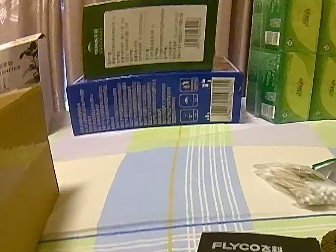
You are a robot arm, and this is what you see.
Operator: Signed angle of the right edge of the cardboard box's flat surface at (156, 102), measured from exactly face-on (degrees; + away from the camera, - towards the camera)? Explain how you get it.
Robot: Normal (right, down, forward): [-0.01, 0.31, -0.95]
Result: -3
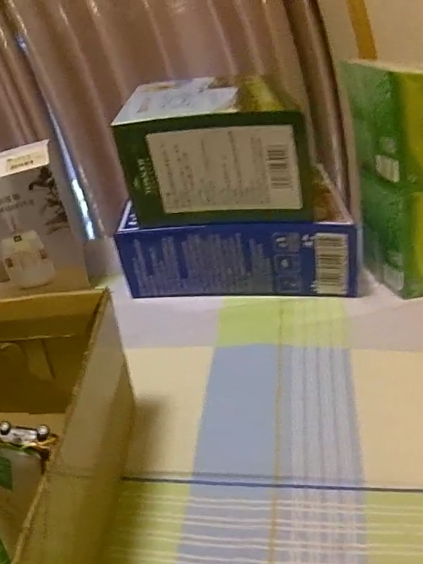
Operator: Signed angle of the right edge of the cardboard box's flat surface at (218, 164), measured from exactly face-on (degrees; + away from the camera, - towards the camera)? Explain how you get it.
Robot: Normal (right, down, forward): [-0.04, 0.51, -0.86]
Result: 0
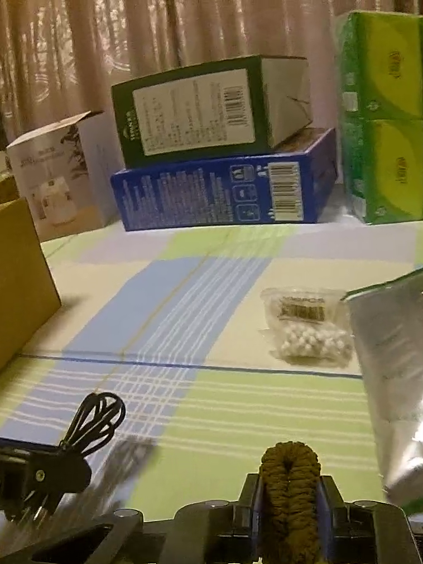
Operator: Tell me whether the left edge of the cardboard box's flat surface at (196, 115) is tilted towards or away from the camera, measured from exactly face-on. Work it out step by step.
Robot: Normal (right, down, forward): [-0.36, 0.50, -0.78]
Result: away
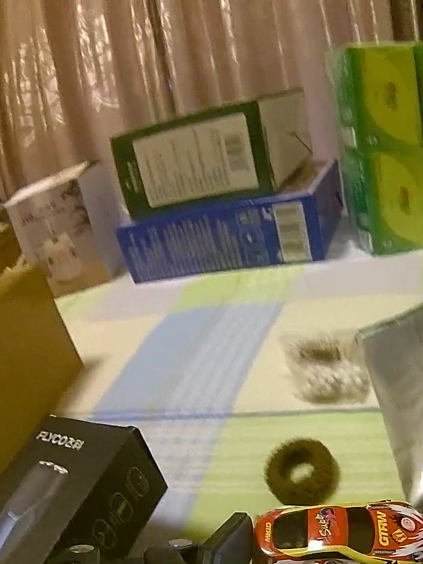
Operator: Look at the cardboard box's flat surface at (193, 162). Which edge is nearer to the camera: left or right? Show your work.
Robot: Normal (right, down, forward): [-0.33, 0.47, -0.82]
Result: right
